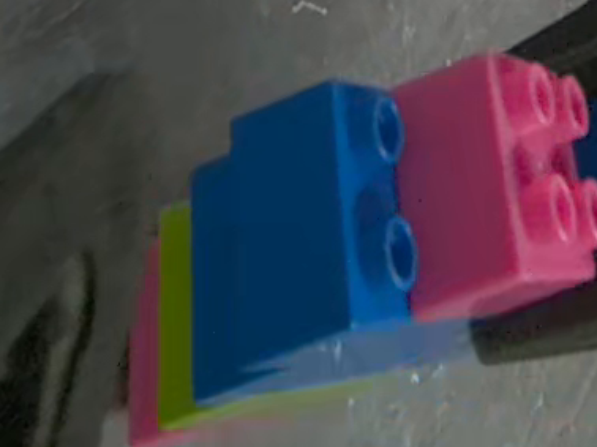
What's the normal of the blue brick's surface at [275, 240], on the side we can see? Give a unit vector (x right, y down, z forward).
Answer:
[-0.68, 0.03, -0.73]
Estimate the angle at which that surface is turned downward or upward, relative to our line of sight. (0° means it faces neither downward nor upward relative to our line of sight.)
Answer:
3° down.
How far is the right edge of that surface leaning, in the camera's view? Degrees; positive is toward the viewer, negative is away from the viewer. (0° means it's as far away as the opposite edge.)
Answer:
44
